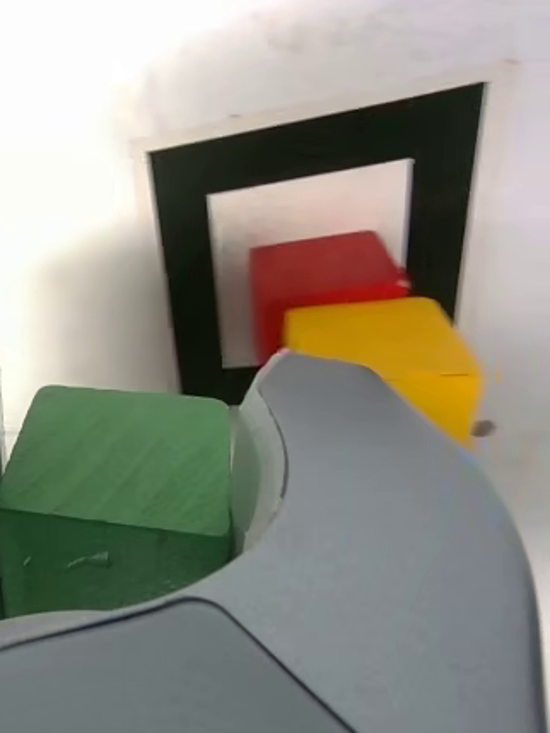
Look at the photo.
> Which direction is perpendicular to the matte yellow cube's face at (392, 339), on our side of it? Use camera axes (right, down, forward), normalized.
[-0.01, -0.83, -0.56]
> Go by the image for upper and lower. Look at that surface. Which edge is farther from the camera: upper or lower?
Upper
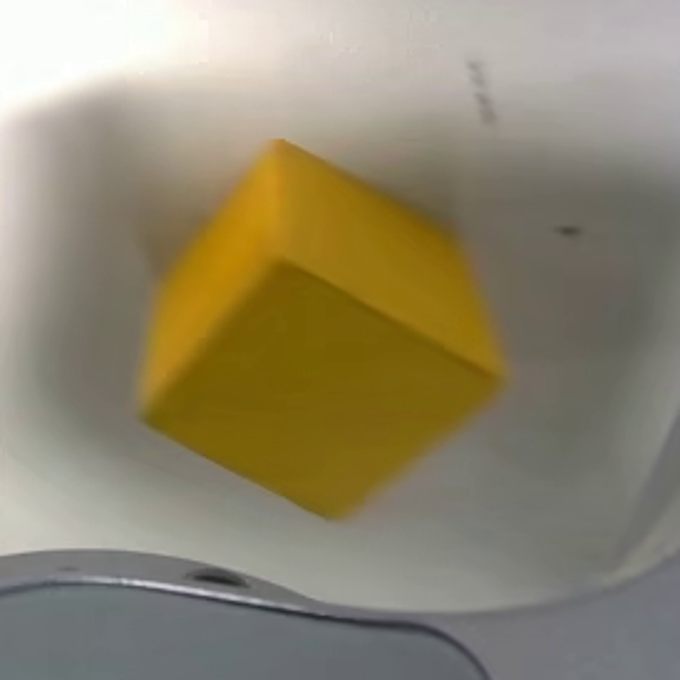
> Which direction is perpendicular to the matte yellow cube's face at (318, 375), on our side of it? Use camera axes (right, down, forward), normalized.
[0.06, 0.62, -0.79]
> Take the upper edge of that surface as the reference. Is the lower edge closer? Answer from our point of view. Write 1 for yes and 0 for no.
0
